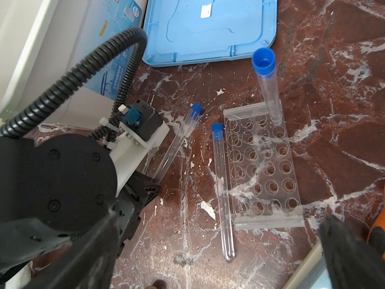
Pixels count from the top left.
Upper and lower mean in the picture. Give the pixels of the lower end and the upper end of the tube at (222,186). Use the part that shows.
(229,262) and (216,123)
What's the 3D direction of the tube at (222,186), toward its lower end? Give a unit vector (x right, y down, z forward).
x=0.07, y=0.98, z=-0.16
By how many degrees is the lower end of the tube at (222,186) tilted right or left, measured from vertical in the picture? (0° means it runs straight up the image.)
5° right
